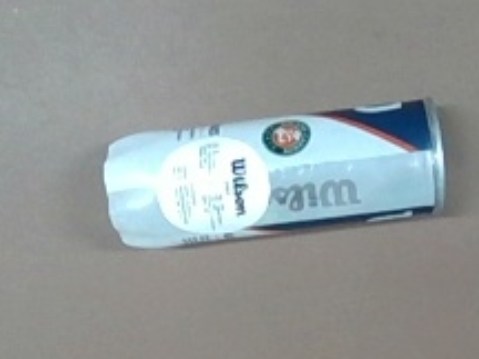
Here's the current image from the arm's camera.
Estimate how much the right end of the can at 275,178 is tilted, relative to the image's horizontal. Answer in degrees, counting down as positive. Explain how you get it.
Ends: right 444,158; left 106,198
Result: -7
